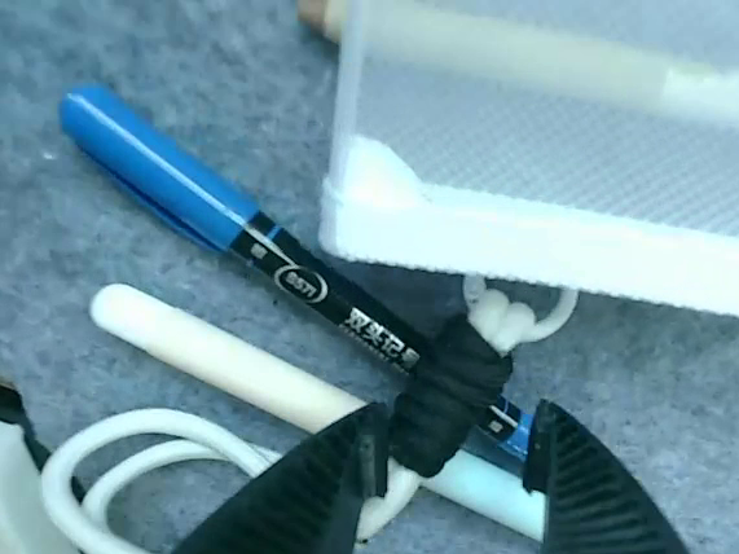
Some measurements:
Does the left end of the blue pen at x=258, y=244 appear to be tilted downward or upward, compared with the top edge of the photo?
Up

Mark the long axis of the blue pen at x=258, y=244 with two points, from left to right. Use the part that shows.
x=58, y=104 and x=420, y=356

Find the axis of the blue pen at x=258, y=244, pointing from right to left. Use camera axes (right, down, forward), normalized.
x=-0.81, y=-0.58, z=-0.13

